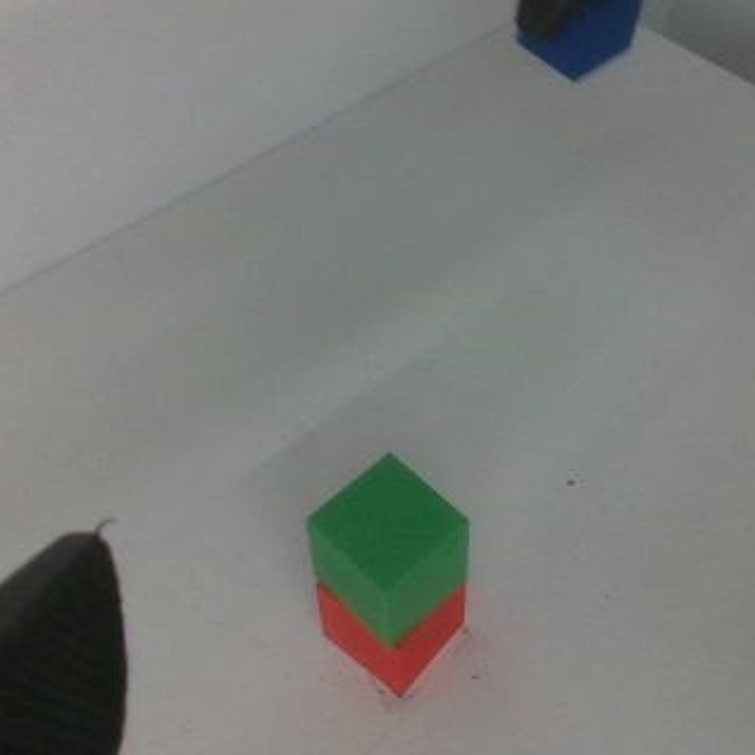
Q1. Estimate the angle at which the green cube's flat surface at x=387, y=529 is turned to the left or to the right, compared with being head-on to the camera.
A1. 2° left

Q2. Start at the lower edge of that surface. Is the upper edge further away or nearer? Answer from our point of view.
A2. further away

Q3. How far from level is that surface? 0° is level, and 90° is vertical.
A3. 4°

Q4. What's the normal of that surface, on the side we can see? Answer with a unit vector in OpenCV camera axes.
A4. (-0.04, -0.58, -0.82)

